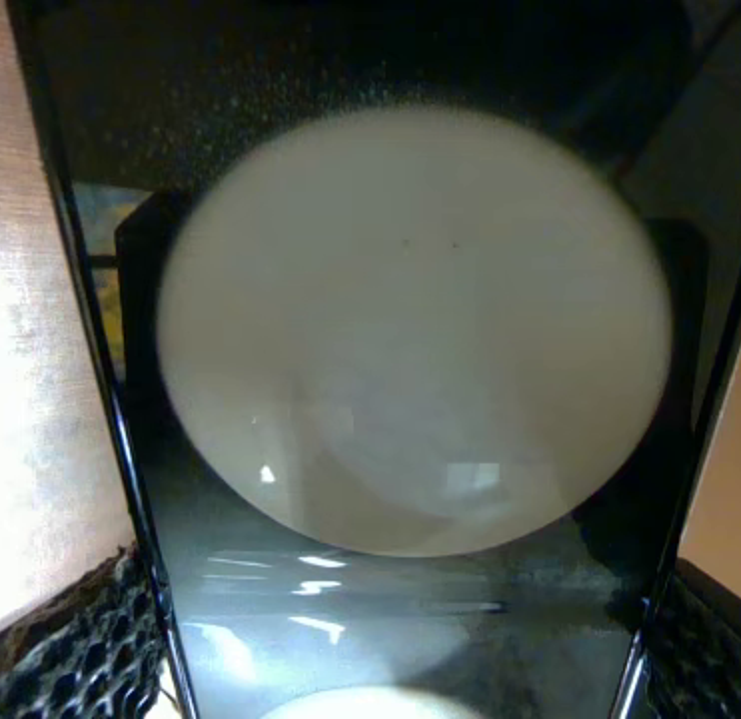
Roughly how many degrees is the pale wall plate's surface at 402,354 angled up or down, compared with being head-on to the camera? down by 23 degrees
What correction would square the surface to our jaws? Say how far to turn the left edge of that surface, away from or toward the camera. turn it toward the camera by 1 degree
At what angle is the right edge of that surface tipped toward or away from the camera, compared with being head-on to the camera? toward by 2 degrees
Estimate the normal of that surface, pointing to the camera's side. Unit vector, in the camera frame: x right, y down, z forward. x=-0.08, y=0.40, z=-0.91
